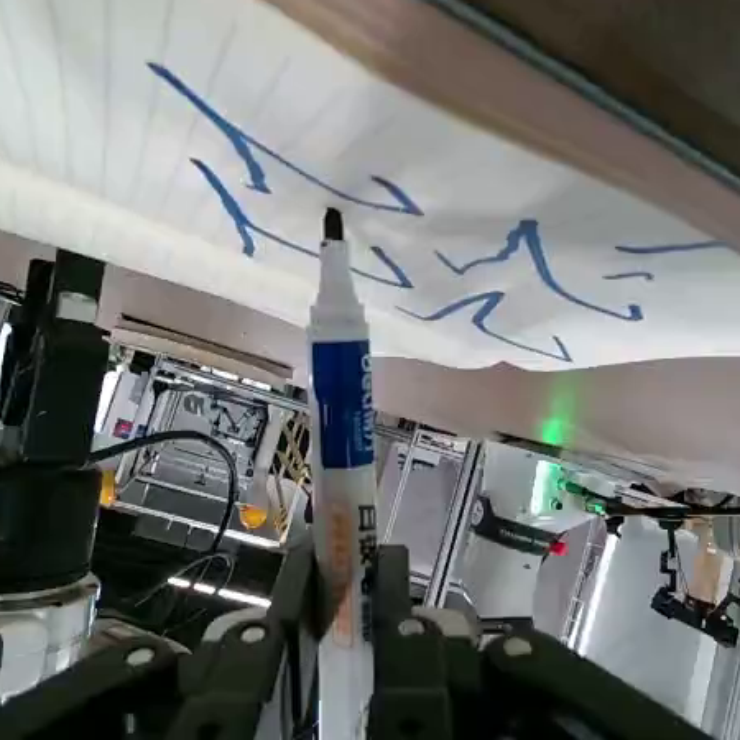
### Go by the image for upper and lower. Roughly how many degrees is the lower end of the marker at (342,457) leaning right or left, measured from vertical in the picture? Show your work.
Ends: lower (353,737); upper (334,209)
Result: Right by 2°.

